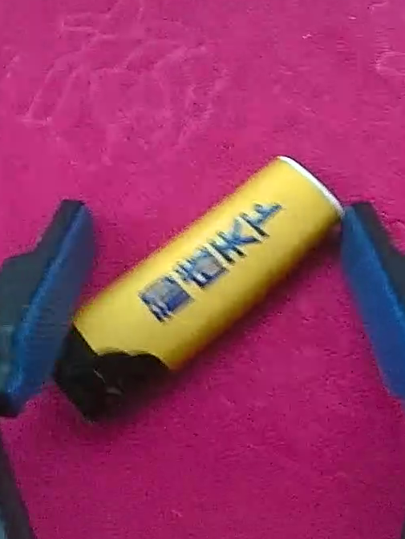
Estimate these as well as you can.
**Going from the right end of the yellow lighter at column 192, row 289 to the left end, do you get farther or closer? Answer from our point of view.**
Closer.

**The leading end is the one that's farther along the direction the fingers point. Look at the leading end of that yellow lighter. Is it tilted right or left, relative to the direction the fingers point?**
Right.

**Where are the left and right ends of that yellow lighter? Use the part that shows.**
column 63, row 392 and column 314, row 177

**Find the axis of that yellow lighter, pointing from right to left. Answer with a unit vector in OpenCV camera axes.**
x=-0.73, y=0.65, z=-0.20

